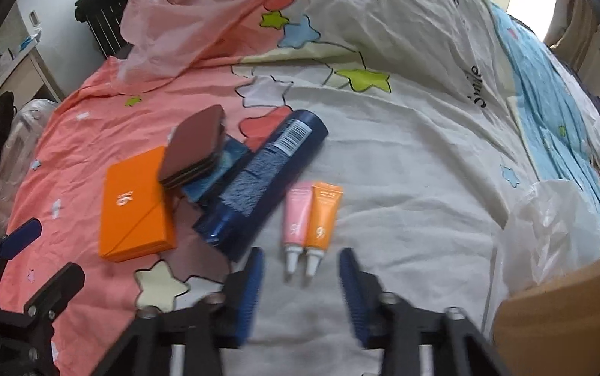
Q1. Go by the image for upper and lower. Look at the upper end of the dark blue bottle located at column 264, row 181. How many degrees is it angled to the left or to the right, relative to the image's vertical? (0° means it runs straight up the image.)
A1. right by 38°

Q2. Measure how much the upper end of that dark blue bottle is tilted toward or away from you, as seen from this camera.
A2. away by 19°

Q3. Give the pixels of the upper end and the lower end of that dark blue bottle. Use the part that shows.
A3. column 317, row 117 and column 214, row 248

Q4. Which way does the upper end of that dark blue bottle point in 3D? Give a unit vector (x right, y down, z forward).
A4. x=0.55, y=-0.76, z=0.36

